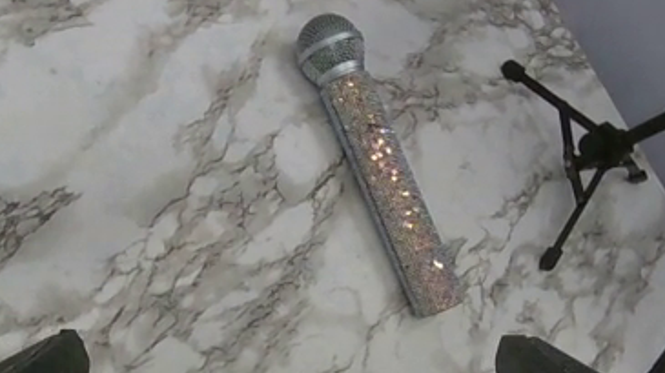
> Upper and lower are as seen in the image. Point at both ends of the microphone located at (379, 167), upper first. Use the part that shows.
(313, 18) and (443, 310)
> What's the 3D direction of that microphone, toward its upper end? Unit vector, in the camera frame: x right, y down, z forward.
(-0.41, -0.91, 0.08)
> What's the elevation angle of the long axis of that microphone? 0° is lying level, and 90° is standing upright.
3°
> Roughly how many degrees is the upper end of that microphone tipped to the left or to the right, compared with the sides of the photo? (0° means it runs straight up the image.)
24° left
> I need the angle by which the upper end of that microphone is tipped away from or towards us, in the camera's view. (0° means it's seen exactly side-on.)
5° away
